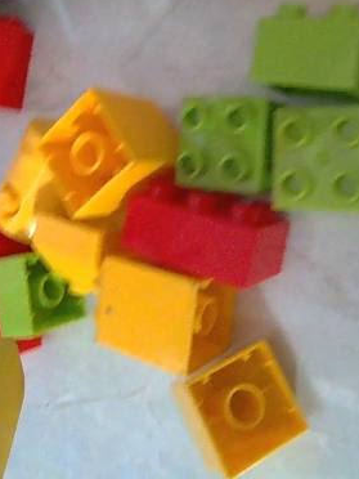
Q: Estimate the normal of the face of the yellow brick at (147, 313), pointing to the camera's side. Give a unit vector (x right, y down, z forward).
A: [-0.52, 0.11, -0.84]
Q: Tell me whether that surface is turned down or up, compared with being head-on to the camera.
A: Down.
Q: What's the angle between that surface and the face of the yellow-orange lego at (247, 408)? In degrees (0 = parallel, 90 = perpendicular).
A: 46°.
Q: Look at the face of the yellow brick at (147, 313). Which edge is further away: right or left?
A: Left.
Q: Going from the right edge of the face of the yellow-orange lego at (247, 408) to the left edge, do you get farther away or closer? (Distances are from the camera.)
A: Closer.
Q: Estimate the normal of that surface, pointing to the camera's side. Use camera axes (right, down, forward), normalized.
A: [0.11, -0.34, -0.93]
